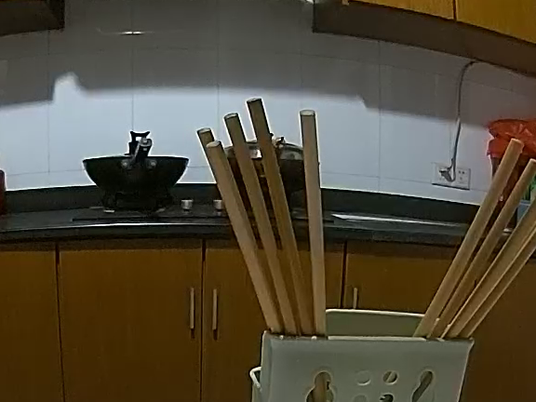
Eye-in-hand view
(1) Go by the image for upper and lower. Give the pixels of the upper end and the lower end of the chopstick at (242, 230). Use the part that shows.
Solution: (205, 127) and (276, 333)
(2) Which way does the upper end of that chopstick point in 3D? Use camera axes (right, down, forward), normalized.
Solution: (-0.26, -0.88, -0.40)
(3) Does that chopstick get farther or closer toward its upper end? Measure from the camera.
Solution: Closer.
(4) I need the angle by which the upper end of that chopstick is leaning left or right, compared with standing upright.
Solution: Left by 19 degrees.
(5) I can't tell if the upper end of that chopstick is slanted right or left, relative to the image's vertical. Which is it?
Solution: Left.
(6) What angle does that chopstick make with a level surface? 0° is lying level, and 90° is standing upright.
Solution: 61 degrees.
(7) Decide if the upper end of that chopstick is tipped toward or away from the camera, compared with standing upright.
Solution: Toward.
